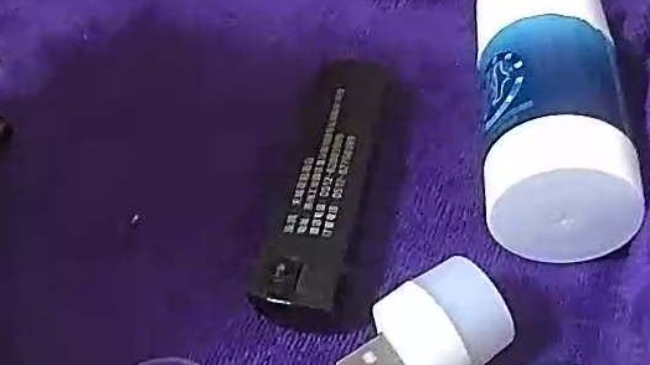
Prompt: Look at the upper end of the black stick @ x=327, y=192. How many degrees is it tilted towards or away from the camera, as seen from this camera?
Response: 37 degrees away from the camera

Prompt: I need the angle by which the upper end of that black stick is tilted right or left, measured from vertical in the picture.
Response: 14 degrees right

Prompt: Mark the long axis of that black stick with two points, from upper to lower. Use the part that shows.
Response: x=359, y=61 and x=294, y=324

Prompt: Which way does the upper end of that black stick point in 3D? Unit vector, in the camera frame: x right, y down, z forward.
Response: (0.20, -0.78, 0.60)

